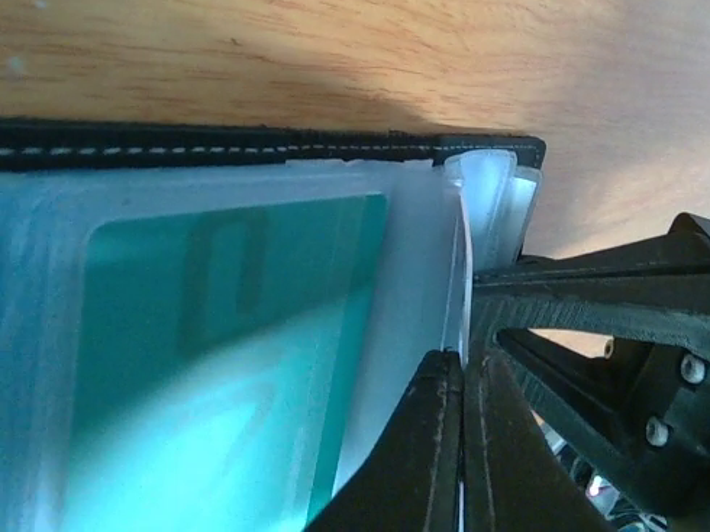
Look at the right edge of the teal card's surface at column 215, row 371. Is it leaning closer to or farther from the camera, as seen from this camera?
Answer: Farther.
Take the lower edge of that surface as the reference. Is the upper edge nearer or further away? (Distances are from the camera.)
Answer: Nearer.
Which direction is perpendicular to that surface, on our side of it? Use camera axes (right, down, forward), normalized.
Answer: [0.72, 0.37, -0.59]
